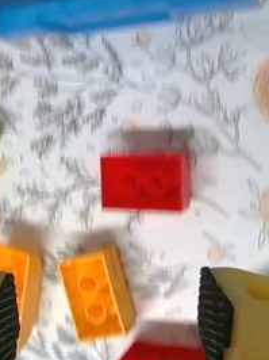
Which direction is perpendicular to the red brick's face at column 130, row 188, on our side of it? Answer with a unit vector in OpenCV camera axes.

x=-0.29, y=0.16, z=-0.94

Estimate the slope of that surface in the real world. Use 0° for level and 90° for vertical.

3°.

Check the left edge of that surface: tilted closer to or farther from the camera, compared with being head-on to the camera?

Farther.

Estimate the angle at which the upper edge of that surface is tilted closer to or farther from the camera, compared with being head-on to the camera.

10° closer.

